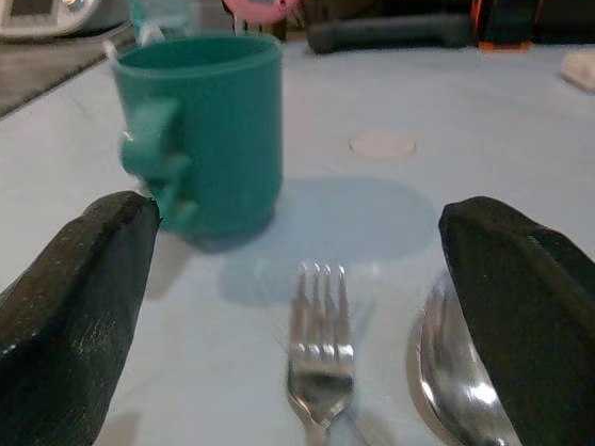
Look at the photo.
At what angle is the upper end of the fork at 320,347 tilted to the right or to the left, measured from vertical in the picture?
1 degree right.
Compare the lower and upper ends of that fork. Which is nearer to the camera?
Lower.
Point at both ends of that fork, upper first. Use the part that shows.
321,263 and 319,443
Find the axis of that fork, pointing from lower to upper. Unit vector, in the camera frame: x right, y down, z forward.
x=0.05, y=-0.58, z=0.81
